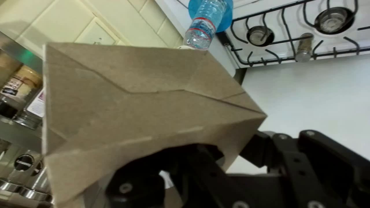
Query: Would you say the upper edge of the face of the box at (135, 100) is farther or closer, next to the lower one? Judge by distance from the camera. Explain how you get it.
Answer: Normal (right, down, forward): x=0.22, y=-0.72, z=-0.65
Result: Farther.
